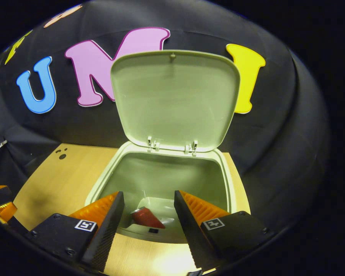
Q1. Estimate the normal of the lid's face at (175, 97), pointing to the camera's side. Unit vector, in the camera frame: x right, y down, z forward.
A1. (-0.11, 0.63, -0.77)

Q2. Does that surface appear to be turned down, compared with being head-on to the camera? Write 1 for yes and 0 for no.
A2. 1

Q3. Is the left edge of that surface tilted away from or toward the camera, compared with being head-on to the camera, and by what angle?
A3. Away from the camera by 4 degrees.

